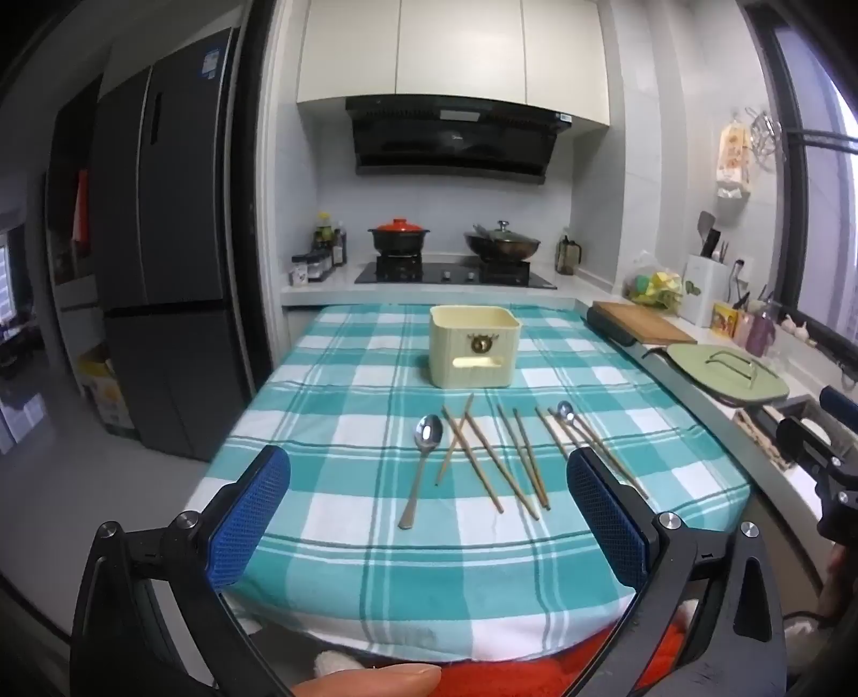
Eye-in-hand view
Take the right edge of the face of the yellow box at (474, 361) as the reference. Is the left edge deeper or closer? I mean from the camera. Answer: closer
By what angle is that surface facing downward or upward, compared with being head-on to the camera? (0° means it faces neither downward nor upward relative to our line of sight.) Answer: down by 28°
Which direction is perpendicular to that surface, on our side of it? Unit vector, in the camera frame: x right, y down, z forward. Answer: (0.10, 0.42, -0.90)
